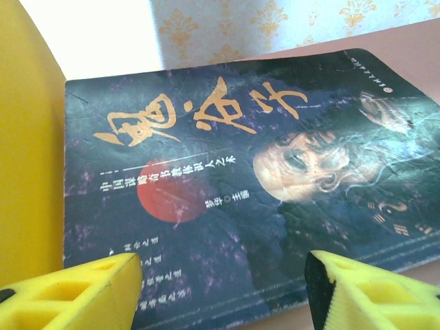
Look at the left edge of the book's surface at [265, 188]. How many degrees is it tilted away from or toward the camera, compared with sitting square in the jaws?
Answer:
1 degree toward
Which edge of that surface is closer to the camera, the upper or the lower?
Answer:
lower
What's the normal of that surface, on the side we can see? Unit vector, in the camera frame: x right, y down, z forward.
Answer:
[0.00, -0.59, -0.81]
